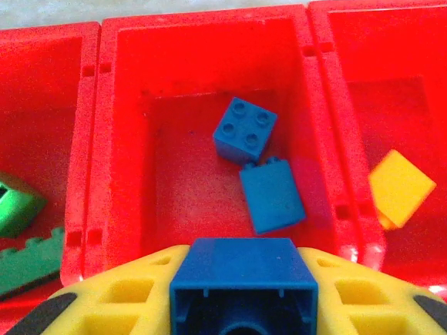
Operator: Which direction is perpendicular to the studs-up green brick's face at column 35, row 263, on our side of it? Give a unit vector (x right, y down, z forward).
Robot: (-0.05, -0.30, -0.95)
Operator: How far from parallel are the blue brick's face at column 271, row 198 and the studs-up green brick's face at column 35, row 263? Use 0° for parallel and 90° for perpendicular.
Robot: 2°
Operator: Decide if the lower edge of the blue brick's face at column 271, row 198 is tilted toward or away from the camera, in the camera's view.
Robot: Toward
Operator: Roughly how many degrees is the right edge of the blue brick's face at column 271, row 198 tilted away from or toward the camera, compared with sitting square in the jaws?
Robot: 1° toward
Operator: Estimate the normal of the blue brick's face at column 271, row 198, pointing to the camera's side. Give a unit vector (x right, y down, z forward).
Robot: (-0.08, -0.29, -0.95)
